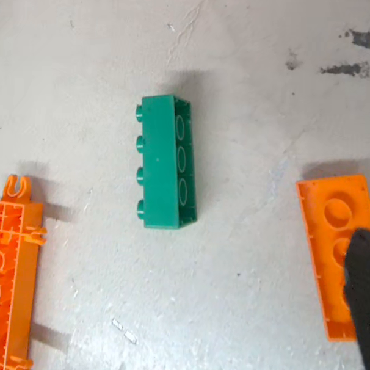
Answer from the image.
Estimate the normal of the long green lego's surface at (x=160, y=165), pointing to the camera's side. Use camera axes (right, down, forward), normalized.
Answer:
(-0.31, 0.03, -0.95)
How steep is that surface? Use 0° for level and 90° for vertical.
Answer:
1°.
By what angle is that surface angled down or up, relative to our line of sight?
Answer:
0°.
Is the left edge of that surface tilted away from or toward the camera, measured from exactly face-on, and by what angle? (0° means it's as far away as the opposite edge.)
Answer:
Away from the camera by 21°.
